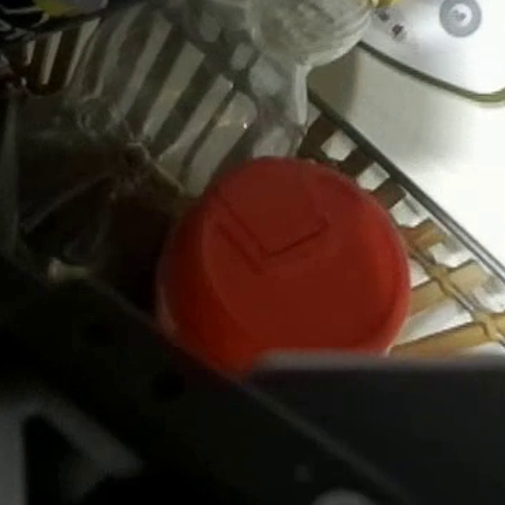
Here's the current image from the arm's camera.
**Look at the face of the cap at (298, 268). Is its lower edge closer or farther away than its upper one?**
closer

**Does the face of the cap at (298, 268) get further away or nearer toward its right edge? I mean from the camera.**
further away

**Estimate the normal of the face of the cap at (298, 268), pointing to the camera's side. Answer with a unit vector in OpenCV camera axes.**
(0.24, -0.46, -0.85)

